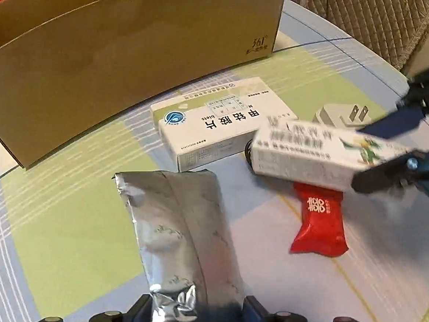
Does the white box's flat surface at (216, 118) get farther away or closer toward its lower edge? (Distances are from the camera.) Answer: Closer.
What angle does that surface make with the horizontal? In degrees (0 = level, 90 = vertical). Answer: 1°.
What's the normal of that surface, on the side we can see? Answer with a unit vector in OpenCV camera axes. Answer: [0.03, -0.61, -0.79]
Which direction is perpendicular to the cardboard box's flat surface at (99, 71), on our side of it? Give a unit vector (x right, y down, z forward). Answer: [0.58, 0.69, -0.43]
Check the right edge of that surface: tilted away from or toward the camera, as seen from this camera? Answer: Away.
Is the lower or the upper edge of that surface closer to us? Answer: Upper.
